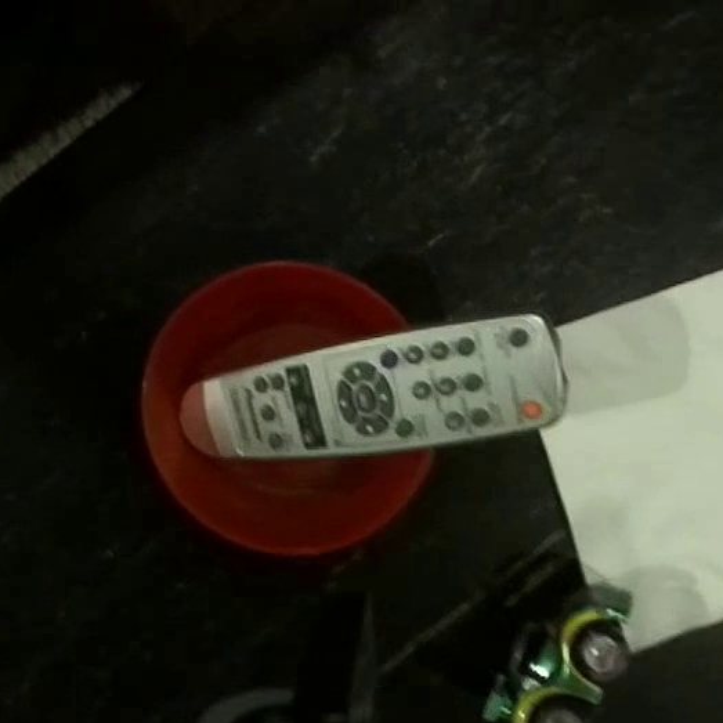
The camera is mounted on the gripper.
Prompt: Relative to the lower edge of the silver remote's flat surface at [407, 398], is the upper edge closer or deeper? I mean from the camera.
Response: closer

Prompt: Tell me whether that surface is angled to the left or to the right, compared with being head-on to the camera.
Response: left

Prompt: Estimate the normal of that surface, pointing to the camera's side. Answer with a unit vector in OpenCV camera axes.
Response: [-0.31, 0.19, -0.93]

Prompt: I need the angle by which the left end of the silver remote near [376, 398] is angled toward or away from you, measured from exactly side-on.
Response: away by 22°

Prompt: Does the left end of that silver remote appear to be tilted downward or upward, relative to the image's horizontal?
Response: down

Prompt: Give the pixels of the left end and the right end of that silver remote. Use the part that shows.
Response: [181, 430] and [565, 367]

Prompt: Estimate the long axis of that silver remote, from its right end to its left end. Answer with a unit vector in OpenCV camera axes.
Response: [-0.92, 0.17, 0.36]

